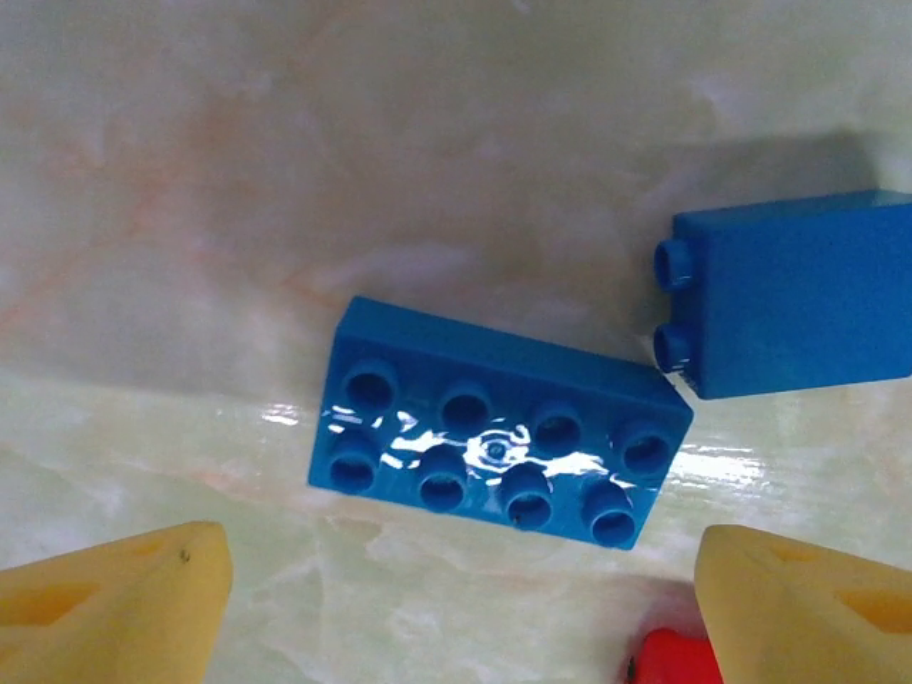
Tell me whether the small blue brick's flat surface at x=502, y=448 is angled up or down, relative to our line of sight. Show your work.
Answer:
Normal (right, down, forward): (0.02, 0.34, -0.94)
Result: Down
